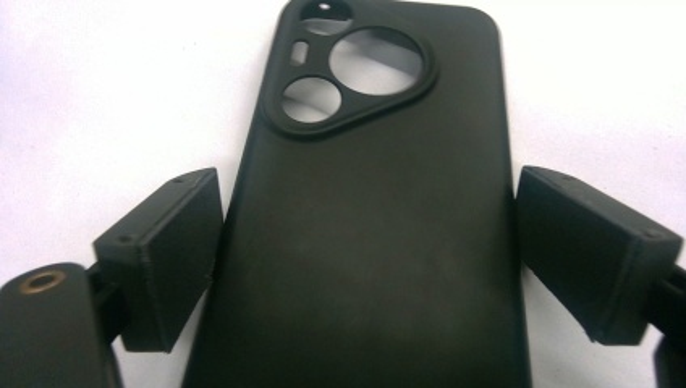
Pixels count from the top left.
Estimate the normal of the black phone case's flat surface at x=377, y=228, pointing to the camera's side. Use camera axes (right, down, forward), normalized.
(0.00, -0.43, -0.90)

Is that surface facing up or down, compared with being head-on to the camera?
Up

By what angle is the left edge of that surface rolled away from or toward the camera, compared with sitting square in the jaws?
1° away from the camera

